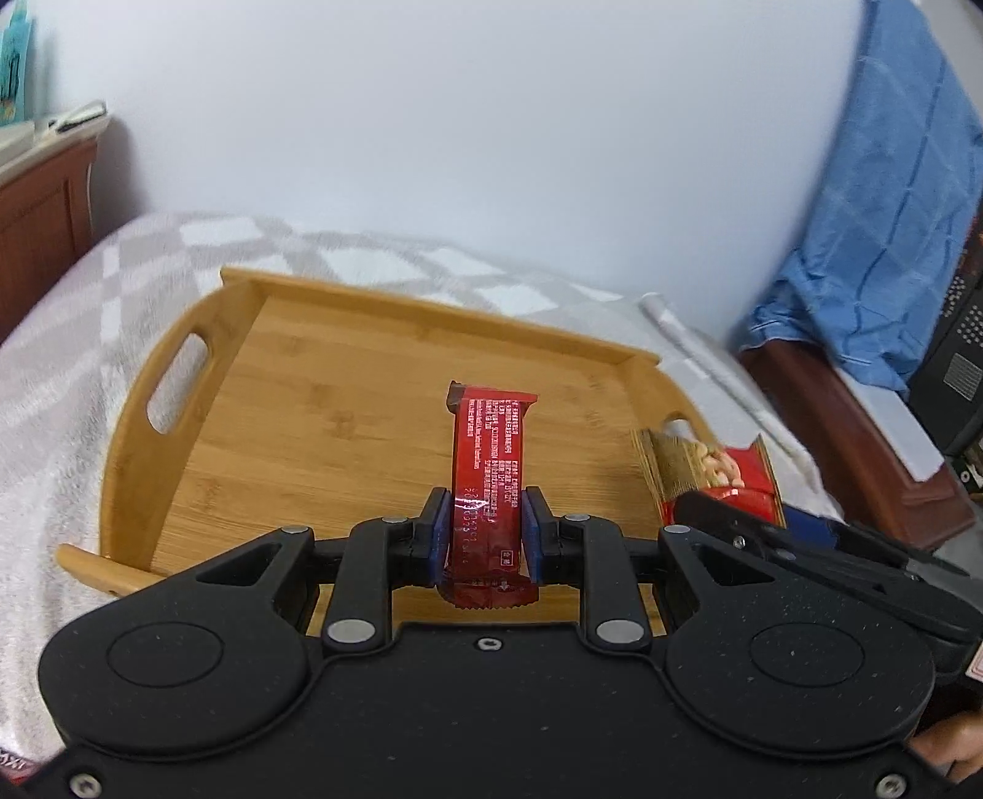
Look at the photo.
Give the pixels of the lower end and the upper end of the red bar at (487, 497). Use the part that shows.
(484, 610) and (489, 383)
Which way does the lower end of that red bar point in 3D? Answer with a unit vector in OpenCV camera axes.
[-0.02, 0.84, -0.55]
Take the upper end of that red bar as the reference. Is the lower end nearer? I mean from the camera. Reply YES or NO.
YES
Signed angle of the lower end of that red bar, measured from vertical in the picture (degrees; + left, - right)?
1
